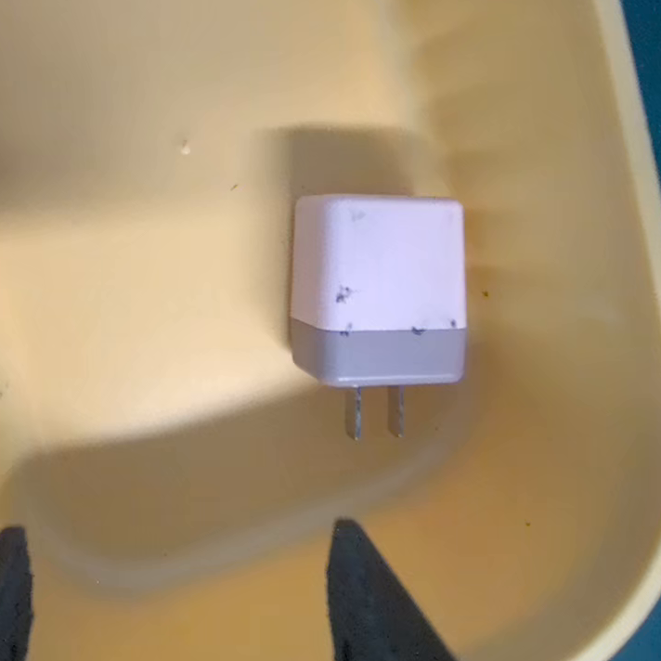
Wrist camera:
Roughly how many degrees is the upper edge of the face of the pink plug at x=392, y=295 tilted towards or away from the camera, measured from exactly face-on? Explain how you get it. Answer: Normal (right, down, forward): x=0.37, y=0.15, z=-0.92
Result: Towards by 7 degrees
